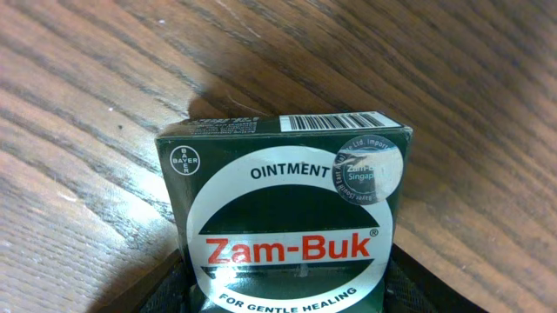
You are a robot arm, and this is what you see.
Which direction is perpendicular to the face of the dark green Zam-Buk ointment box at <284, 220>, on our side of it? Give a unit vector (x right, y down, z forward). x=0.01, y=0.30, z=-0.95
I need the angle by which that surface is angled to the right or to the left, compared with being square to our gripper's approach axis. 1 degree to the right.
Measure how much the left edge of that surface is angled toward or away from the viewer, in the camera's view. 2 degrees toward the viewer.
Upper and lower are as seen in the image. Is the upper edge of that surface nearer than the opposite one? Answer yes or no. Yes.
